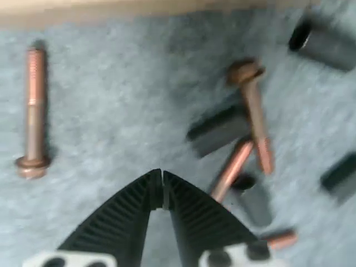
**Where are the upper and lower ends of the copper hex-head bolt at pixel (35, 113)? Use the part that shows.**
(37, 45) and (33, 178)

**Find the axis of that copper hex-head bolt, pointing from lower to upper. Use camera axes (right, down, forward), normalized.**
[0.16, -0.96, -0.24]

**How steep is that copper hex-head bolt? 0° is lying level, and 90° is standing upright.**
6 degrees

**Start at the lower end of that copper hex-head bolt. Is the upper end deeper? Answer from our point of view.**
No

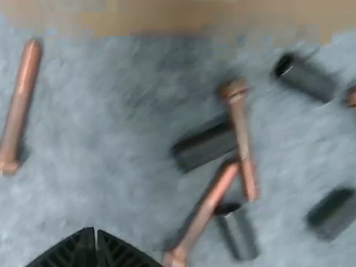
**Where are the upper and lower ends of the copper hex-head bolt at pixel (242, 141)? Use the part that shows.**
(232, 80) and (253, 201)

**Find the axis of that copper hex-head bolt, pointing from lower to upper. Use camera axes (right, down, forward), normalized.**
[-0.22, -0.96, -0.16]

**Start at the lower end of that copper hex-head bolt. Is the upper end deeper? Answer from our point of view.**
No

